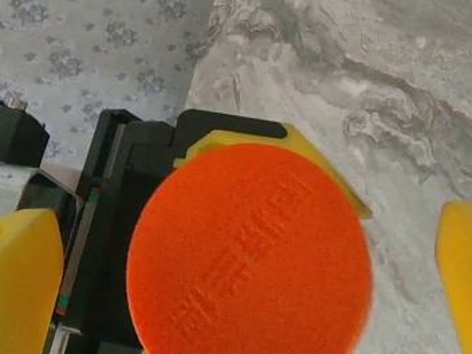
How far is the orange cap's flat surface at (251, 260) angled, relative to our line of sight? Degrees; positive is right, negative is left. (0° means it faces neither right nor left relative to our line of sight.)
0
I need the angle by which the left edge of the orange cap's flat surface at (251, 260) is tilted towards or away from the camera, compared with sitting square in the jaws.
0 deg.
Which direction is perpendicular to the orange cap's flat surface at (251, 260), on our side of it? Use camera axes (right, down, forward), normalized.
[-0.02, -0.22, -0.97]
